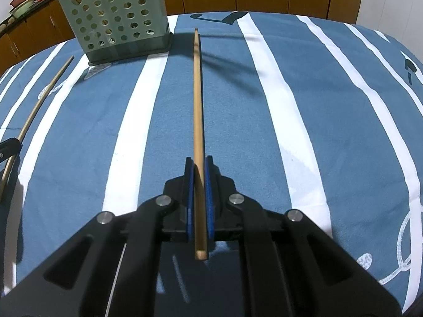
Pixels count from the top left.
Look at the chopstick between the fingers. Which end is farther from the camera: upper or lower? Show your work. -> Ends: upper x=196, y=28; lower x=201, y=260
Axis, lower to upper (right, down, forward): x=-0.06, y=-0.87, z=0.49
Result: the upper end
